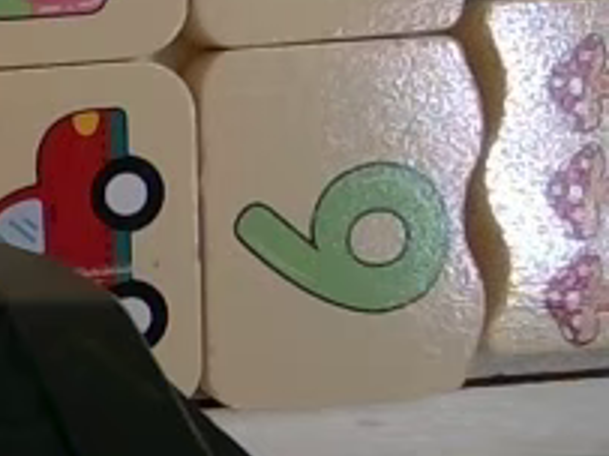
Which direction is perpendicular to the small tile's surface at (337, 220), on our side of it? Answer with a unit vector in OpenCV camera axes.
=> (0.48, 0.15, -0.86)
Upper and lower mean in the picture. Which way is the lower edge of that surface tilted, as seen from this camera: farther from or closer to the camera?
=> farther
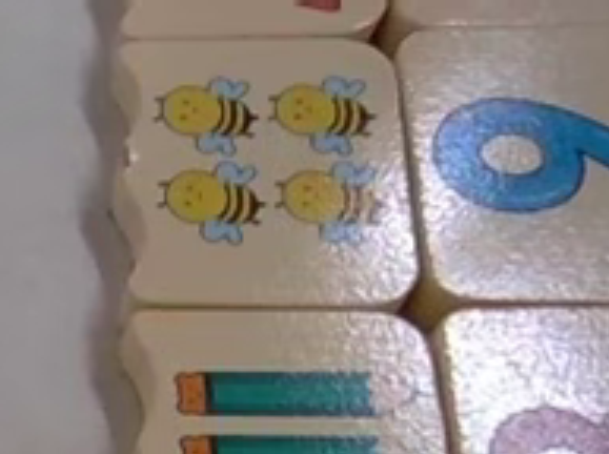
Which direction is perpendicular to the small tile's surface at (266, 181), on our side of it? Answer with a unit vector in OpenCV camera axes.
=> (0.26, -0.67, -0.69)
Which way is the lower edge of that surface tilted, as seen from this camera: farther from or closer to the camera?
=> closer
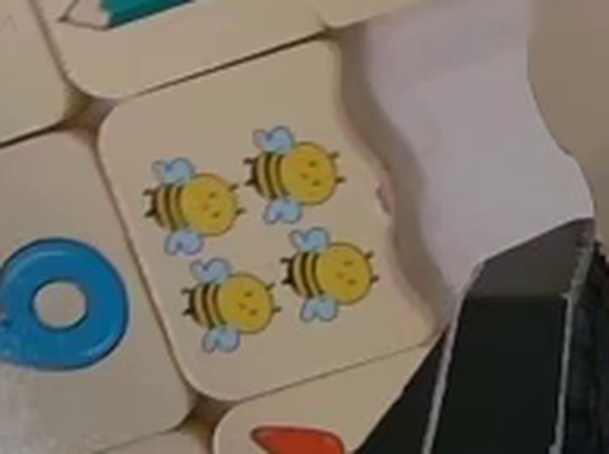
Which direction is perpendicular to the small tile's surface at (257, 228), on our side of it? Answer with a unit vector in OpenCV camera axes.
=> (-0.17, 0.20, -0.96)
